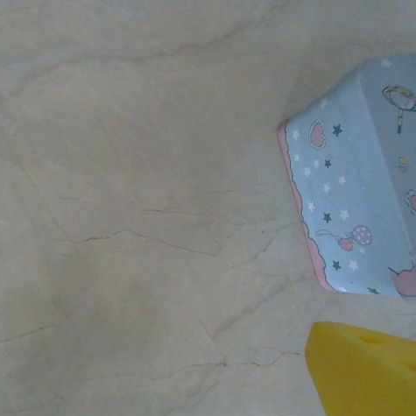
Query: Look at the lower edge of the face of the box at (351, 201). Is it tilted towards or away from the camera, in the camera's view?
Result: away
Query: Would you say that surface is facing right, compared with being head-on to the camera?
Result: no
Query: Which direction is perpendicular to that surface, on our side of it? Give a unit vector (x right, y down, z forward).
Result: x=-0.91, y=0.19, z=-0.36
